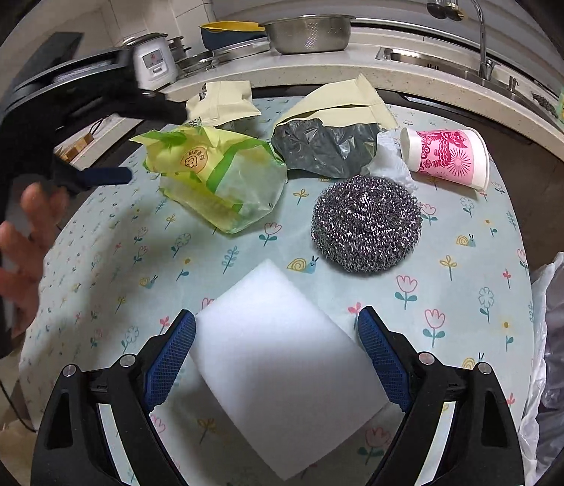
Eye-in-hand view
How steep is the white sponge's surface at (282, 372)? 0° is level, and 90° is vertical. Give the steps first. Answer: Normal (right, down, forward): (-0.12, -0.62, -0.77)
Up: (-0.19, -0.61, -0.77)
Result: 4°
